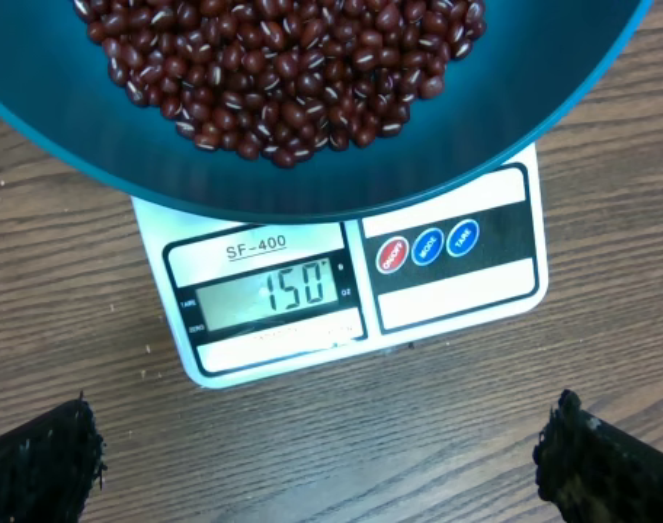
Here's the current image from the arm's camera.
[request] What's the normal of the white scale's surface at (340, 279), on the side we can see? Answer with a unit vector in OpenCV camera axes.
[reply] [0.11, 0.22, -0.97]
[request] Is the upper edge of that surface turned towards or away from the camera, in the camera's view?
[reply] Towards.
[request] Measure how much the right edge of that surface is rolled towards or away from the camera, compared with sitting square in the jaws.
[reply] 6° away.
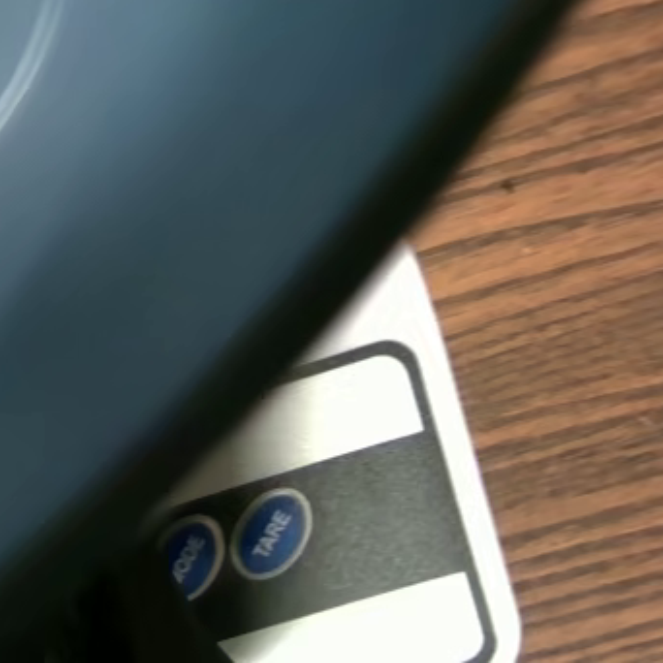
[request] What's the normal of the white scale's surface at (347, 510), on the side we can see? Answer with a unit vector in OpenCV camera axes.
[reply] [0.30, 0.08, -0.95]
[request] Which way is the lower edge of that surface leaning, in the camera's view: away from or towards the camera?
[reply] Away.
